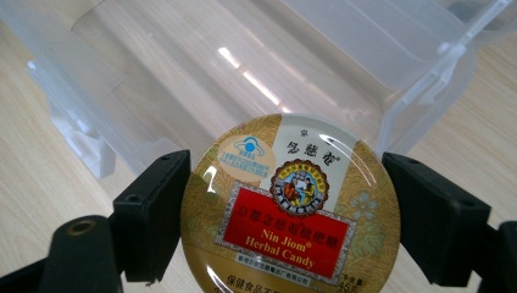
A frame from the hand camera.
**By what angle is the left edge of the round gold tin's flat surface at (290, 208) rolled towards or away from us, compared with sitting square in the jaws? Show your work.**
Normal (right, down, forward): x=-0.06, y=-0.08, z=-1.00
Line between the fingertips: x=1.00, y=0.01, z=0.01
Result: 4° away from us

